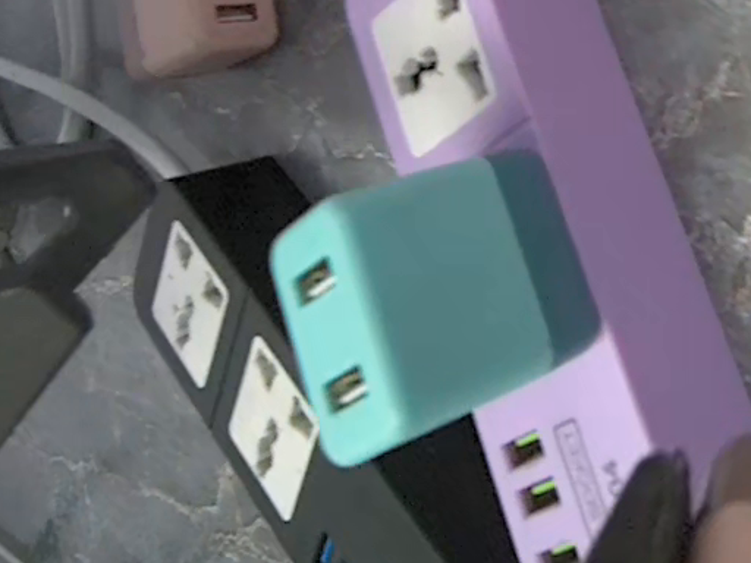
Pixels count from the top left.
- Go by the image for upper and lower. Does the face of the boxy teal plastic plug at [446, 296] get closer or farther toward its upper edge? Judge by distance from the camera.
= Farther.
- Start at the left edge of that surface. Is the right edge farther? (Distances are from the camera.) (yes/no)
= Yes.
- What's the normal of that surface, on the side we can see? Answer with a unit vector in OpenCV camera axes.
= [0.44, -0.29, -0.85]
